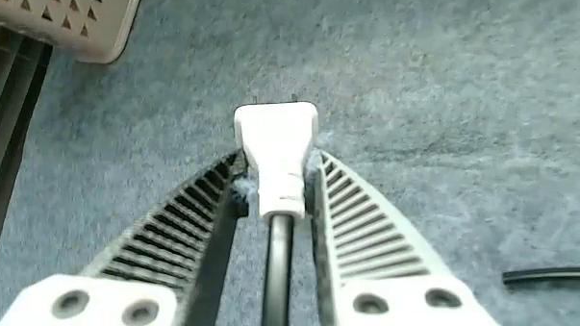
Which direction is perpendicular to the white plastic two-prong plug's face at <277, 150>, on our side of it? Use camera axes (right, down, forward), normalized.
(-0.06, -0.52, -0.85)

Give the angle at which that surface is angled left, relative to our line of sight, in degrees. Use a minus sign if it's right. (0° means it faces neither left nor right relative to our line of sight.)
6

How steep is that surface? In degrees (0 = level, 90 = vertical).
31°

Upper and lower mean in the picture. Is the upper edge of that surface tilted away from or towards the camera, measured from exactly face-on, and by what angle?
Away by 33°

